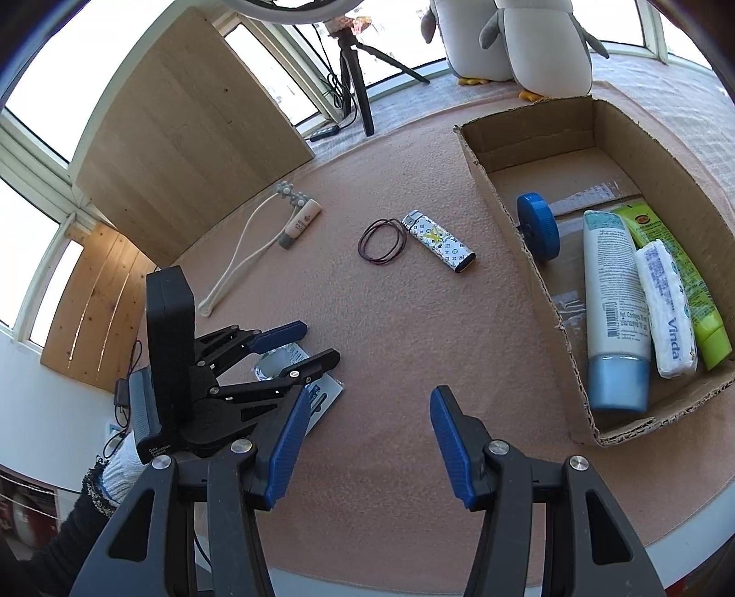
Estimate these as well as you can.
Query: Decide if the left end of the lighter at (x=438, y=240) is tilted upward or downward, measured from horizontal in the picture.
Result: Up.
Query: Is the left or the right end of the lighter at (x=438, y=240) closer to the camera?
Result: Right.
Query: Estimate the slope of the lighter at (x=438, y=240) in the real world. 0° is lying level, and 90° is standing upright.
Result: 0°.
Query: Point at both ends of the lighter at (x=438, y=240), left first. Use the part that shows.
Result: (x=406, y=215) and (x=468, y=266)
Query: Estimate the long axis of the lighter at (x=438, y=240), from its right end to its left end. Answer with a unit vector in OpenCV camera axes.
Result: [-0.46, -0.62, 0.64]
